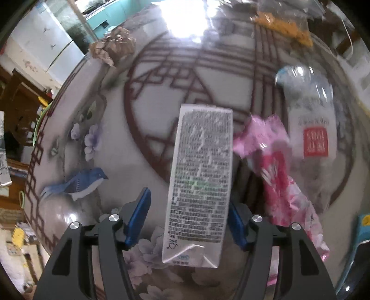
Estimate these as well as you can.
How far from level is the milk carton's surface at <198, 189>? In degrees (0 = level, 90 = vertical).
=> 1 degree
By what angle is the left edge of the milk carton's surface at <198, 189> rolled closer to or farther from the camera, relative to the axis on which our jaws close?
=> farther from the camera by 7 degrees
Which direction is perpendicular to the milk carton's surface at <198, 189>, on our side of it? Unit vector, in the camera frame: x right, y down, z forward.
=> [-0.12, -0.27, -0.96]
